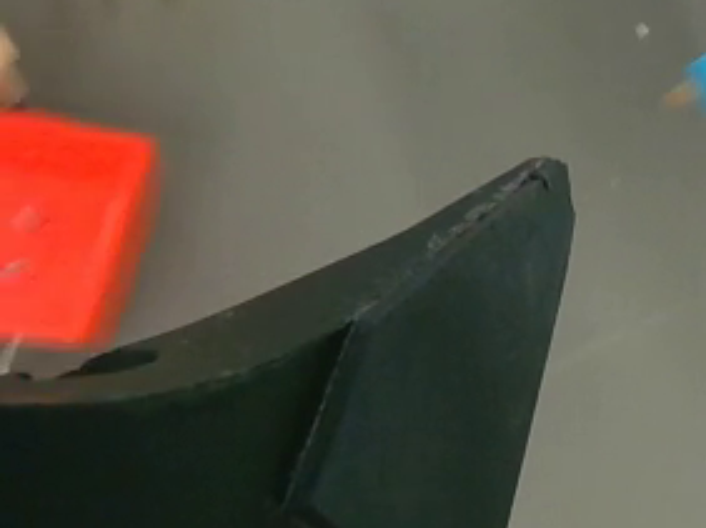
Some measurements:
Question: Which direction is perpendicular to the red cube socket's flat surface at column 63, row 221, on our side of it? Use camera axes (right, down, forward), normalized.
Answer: (0.13, -0.08, -0.99)

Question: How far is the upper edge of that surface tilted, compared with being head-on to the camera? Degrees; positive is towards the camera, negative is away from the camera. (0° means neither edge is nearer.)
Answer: -7

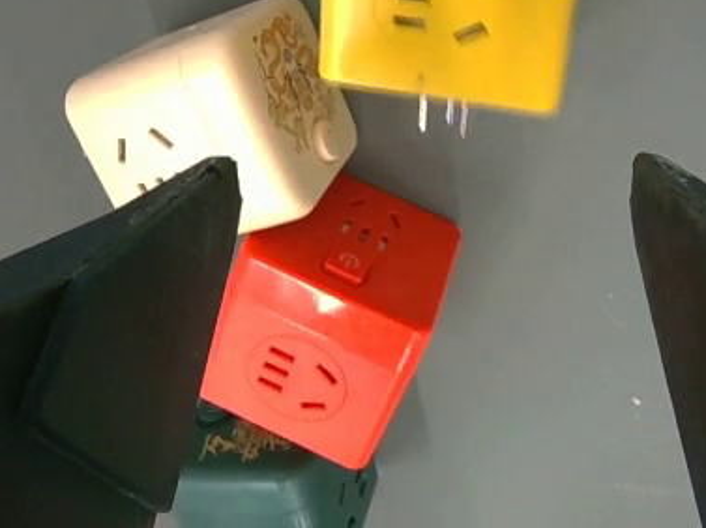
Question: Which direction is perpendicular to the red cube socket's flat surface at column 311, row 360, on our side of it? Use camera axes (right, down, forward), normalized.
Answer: (-0.29, 0.53, -0.80)

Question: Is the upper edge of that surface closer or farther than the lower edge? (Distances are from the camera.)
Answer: closer

